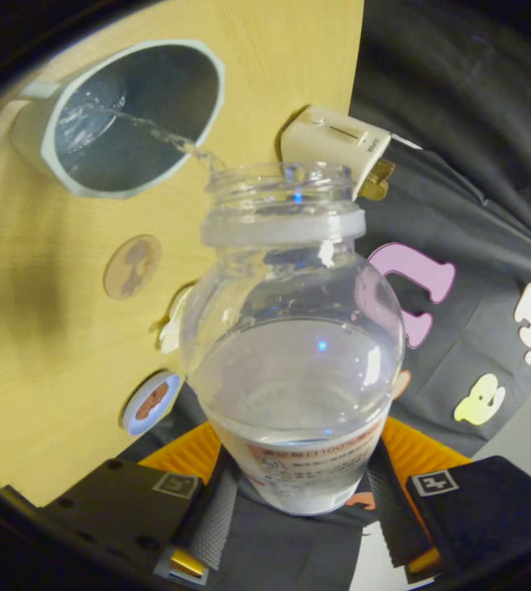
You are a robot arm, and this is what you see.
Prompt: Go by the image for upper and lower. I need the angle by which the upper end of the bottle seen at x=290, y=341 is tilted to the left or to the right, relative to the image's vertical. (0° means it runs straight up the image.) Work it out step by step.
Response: Ends: upper x=276, y=163; lower x=312, y=515
Result: left by 6°

